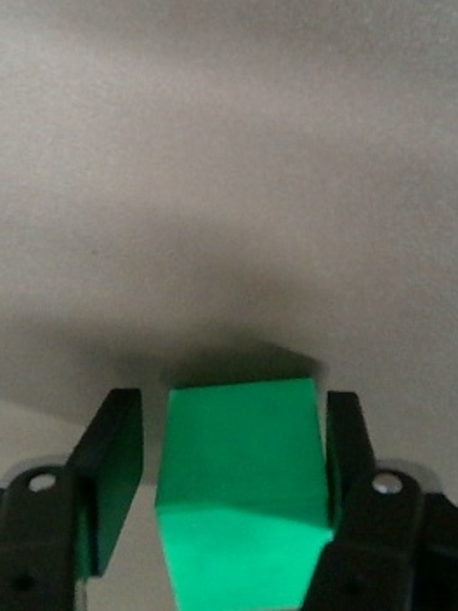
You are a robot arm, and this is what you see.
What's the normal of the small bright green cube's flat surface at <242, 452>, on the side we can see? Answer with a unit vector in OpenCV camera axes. [-0.06, -0.79, -0.61]
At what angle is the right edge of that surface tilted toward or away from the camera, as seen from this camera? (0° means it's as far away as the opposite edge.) Toward the camera by 4 degrees.
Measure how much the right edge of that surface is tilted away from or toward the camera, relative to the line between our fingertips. Toward the camera by 1 degree.
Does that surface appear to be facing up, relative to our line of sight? Yes.
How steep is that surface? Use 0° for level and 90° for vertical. 87 degrees.
